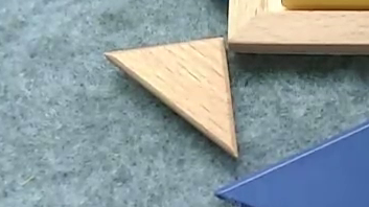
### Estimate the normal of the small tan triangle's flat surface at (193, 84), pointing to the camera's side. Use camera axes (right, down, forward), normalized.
(-0.14, -0.20, -0.97)

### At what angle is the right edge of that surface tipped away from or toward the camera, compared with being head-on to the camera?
7 degrees toward

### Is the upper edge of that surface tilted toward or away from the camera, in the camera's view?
Away

